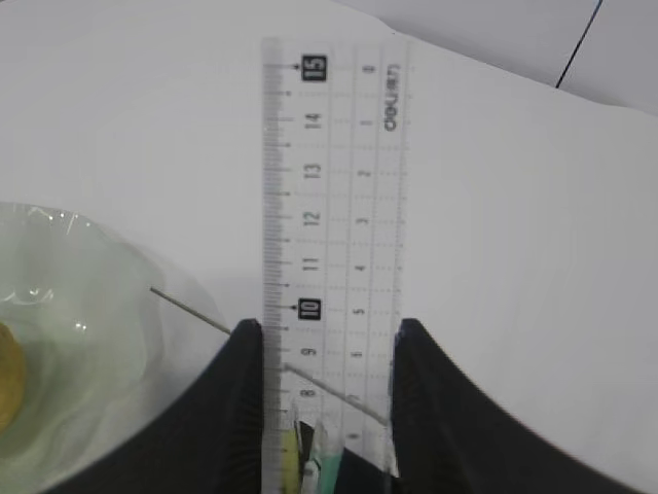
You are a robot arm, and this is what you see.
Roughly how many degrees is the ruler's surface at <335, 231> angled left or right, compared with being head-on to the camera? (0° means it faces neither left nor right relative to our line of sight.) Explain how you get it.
Normal (right, down, forward): x=-0.03, y=0.25, z=-0.97
Result: left by 1 degree

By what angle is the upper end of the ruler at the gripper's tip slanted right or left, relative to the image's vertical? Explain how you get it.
Ends: upper <335, 39>; lower <338, 492>
Result: 0 degrees

